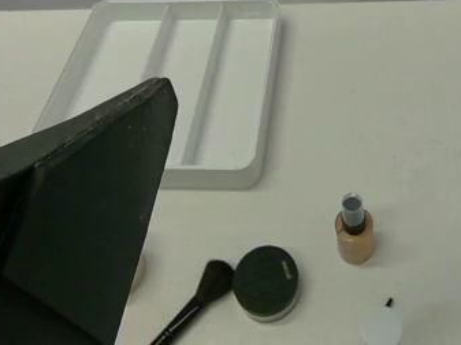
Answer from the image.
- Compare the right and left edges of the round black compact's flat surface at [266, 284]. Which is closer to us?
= right
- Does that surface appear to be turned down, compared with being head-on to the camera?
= no
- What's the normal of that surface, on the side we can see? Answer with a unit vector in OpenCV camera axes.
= x=-0.23, y=-0.42, z=-0.88
